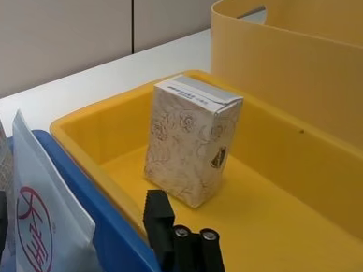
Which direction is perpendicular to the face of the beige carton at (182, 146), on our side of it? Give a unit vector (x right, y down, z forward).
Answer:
x=-0.62, y=0.41, z=-0.67
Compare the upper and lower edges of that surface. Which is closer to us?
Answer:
Upper
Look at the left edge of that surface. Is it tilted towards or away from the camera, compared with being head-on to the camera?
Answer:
Away
